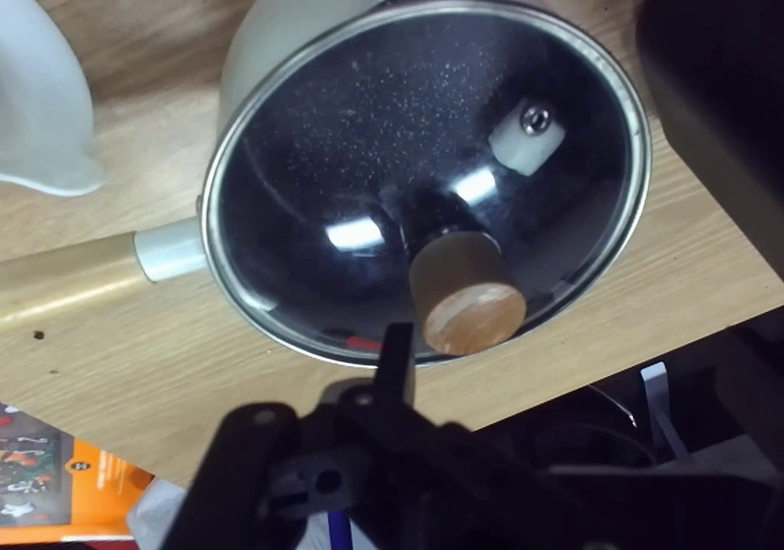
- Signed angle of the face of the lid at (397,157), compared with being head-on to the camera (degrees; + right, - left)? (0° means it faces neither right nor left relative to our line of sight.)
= 9
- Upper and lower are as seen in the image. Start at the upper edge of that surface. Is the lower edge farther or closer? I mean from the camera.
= Farther.
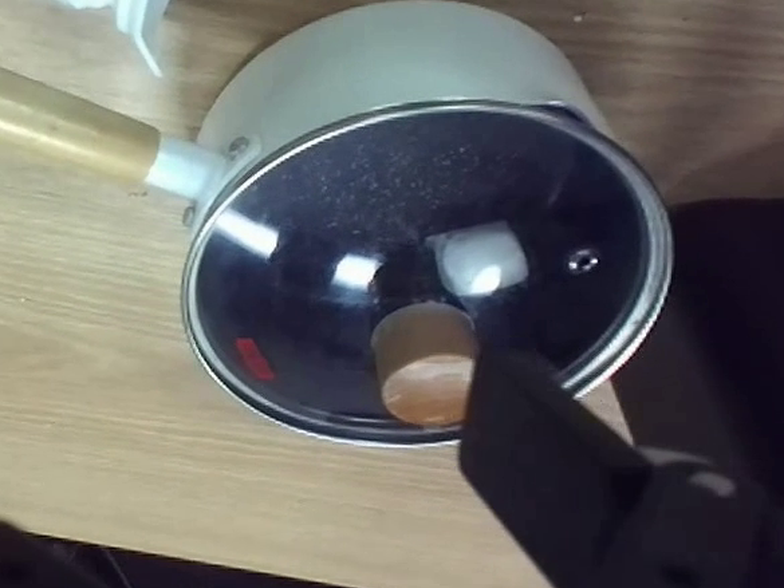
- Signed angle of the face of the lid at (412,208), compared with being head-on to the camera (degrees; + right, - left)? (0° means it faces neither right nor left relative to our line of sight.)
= 13
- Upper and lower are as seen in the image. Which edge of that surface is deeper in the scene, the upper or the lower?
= Lower.
